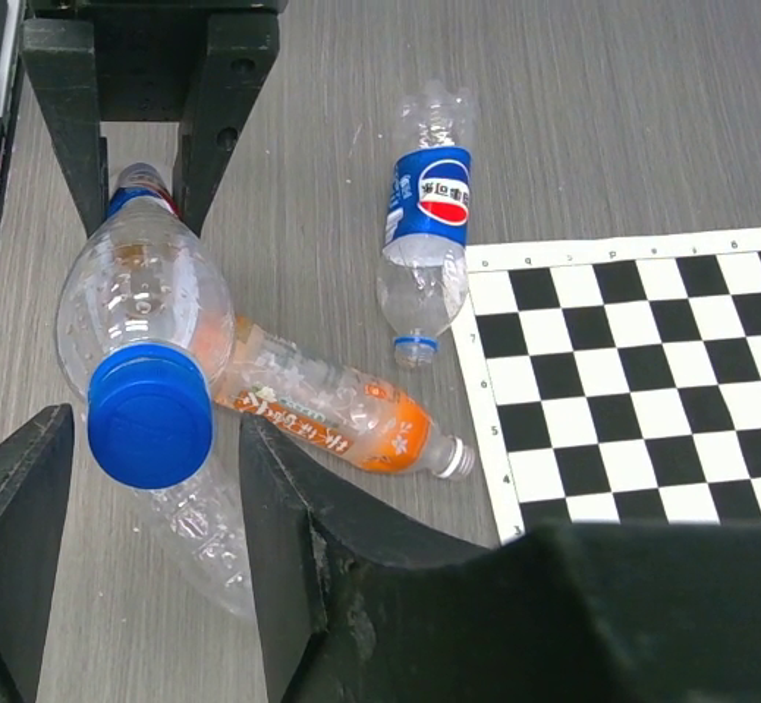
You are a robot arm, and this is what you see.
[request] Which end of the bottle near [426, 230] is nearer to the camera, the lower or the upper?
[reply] the lower end
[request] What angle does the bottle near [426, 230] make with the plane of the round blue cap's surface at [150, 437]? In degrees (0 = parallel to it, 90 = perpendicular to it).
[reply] 25°
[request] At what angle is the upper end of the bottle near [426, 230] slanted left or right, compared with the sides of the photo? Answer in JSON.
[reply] {"direction": "right", "degrees": 5}
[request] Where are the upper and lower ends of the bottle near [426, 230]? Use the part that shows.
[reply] [440, 81] and [413, 368]
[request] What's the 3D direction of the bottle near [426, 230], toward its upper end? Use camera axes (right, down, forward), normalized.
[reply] x=0.10, y=-0.97, z=0.23
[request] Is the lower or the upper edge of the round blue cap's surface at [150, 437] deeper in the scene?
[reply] the lower edge
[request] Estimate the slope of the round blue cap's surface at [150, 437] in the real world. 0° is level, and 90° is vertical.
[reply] 31°
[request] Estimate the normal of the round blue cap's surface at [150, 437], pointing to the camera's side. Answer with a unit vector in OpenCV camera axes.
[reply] x=0.38, y=0.26, z=-0.89
